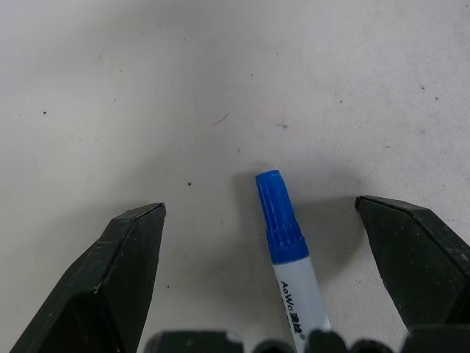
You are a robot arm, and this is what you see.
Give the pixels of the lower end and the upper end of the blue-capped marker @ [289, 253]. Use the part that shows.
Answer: [316, 349] and [266, 171]
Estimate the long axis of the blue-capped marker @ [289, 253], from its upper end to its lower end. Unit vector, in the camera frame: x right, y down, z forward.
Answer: x=0.24, y=0.94, z=-0.23
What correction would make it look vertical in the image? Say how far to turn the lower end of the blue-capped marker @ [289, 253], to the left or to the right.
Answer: turn it left by 16 degrees
